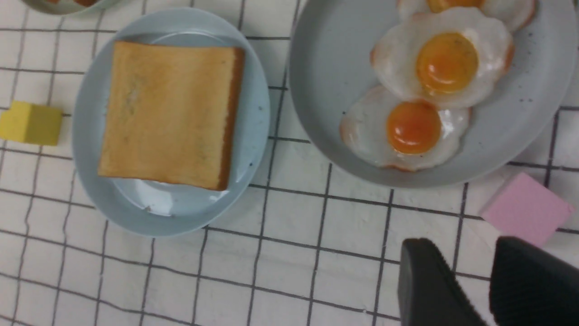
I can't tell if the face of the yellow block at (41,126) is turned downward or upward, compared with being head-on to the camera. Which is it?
Downward
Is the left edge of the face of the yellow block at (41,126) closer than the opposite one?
Yes
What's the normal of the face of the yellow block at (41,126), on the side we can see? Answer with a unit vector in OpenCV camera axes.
(0.91, 0.17, -0.38)
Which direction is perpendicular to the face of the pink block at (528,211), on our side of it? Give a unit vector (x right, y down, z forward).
(-0.35, -0.07, -0.93)
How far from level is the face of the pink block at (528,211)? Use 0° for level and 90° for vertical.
1°
